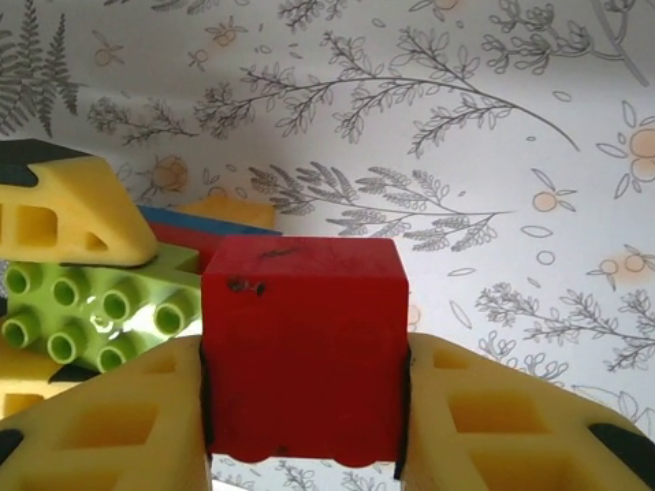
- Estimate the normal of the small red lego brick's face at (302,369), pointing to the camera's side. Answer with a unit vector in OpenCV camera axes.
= x=0.01, y=0.30, z=-0.95
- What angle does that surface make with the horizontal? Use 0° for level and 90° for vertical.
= 13 degrees
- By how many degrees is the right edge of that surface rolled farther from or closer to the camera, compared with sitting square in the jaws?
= 3 degrees closer
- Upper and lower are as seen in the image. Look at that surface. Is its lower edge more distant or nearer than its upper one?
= More distant
